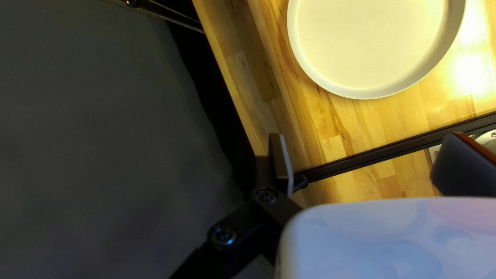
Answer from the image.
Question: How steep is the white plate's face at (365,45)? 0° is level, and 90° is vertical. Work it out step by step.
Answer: Normal (right, down, forward): [-0.14, 0.25, -0.96]
Up: [-0.13, 0.28, -0.95]
Result: 2 degrees

